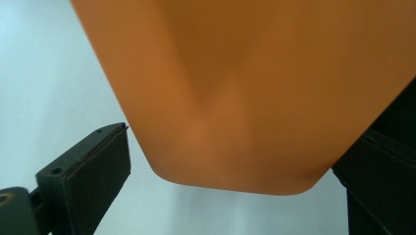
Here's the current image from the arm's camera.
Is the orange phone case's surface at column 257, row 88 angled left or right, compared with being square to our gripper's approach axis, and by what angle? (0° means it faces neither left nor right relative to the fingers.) 8 degrees left
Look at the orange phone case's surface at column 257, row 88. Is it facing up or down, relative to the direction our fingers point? down
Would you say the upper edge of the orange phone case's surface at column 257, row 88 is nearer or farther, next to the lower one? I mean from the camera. nearer
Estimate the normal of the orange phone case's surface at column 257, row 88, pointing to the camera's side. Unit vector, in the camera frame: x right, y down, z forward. x=-0.12, y=0.75, z=-0.65
